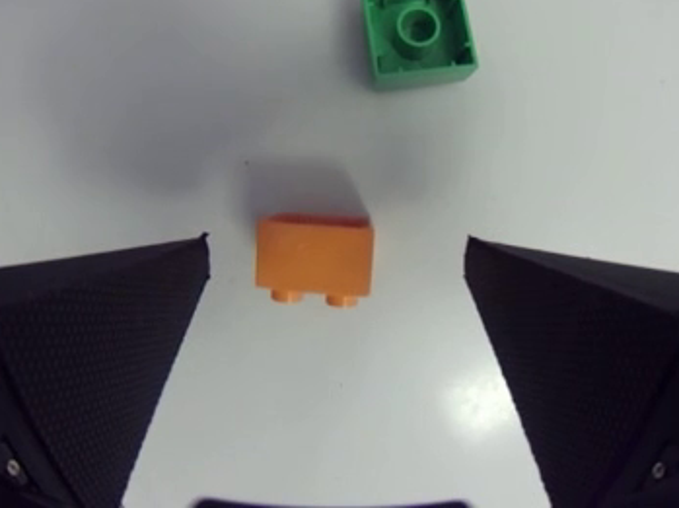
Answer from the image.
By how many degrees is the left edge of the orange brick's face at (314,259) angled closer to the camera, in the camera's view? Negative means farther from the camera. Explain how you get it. Normal (right, down, forward): x=-0.04, y=0.18, z=-0.98
Result: -5
